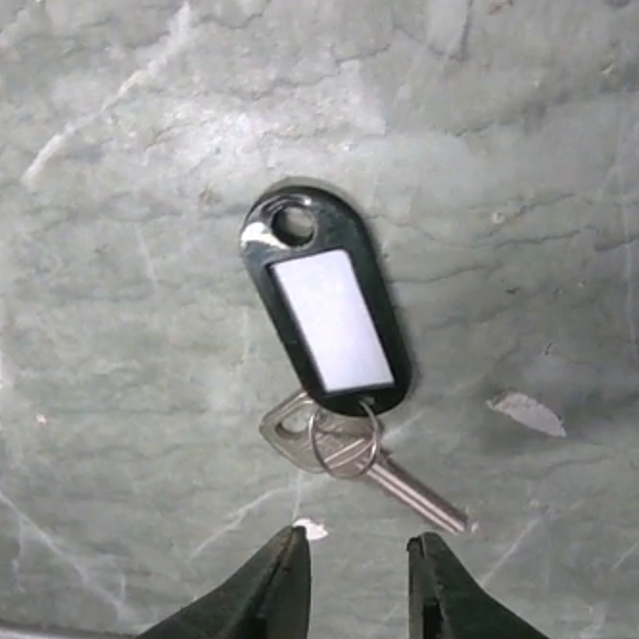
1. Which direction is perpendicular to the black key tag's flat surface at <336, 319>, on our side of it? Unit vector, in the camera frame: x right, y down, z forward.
x=-0.22, y=0.59, z=-0.78
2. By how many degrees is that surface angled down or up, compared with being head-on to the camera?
37° down.
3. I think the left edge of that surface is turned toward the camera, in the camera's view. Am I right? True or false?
False.
